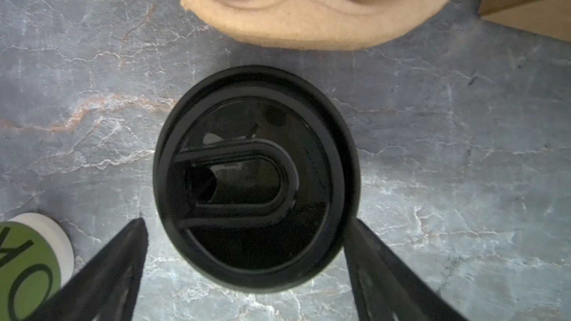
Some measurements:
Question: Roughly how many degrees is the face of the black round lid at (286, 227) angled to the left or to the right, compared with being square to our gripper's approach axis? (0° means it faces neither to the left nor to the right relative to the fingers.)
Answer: to the left by 7°

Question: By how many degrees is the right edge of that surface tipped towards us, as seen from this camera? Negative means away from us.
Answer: -3

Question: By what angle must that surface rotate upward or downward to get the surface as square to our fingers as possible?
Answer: turn it downward by 30°

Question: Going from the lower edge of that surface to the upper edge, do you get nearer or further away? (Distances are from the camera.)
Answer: nearer

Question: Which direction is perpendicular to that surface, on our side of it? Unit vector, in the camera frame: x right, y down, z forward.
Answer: [0.06, 0.19, -0.98]

